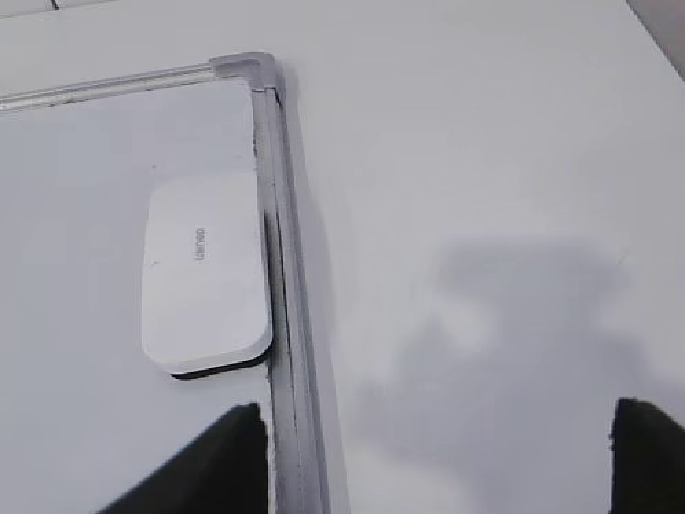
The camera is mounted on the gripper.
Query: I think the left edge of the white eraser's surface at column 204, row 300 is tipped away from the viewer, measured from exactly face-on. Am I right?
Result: Yes
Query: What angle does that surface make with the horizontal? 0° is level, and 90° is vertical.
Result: 4°
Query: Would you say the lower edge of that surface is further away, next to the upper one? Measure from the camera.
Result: No
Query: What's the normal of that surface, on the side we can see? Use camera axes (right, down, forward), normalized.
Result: x=-0.16, y=-0.59, z=-0.79
